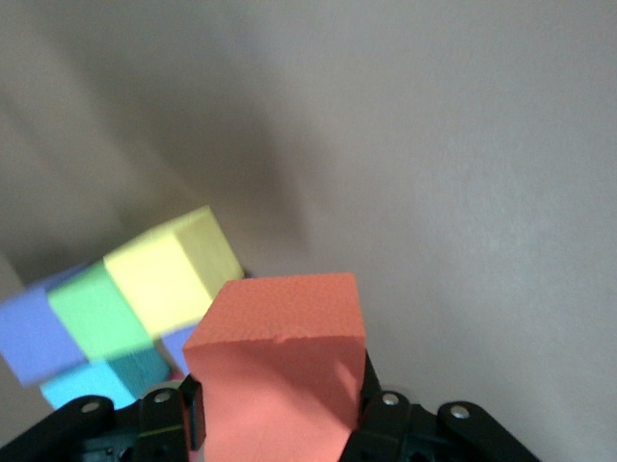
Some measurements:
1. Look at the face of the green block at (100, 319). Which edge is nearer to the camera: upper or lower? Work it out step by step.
Normal (right, down, forward): (-0.11, 0.32, -0.94)
Result: The upper edge.
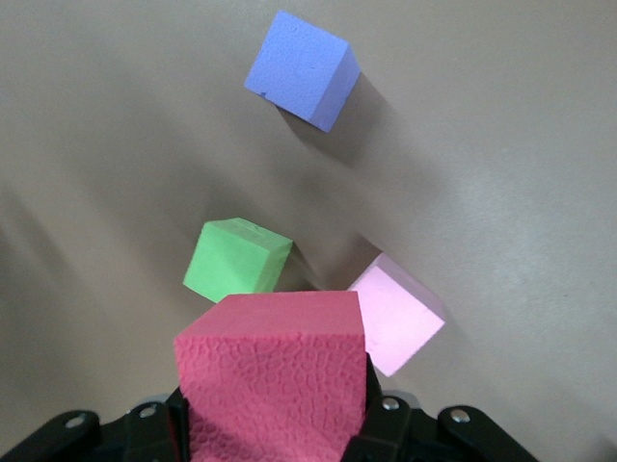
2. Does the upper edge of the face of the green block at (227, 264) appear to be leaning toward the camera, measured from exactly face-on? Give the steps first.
Normal (right, down, forward): (-0.26, 0.10, -0.96)
Result: Yes.
